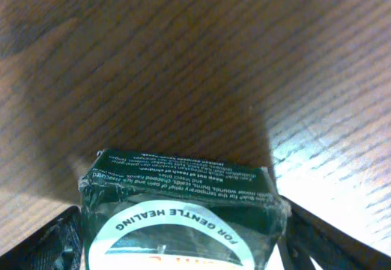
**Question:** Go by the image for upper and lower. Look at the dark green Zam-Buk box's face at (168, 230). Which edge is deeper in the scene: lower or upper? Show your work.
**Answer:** Normal (right, down, forward): [0.04, 0.26, -0.96]
Result: lower

